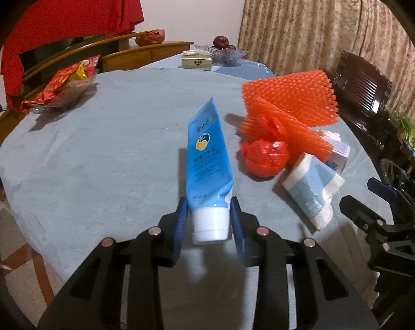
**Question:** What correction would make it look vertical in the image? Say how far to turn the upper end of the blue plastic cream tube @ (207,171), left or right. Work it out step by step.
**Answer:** Ends: upper (203,98); lower (211,243)
Result: turn it right by 3°

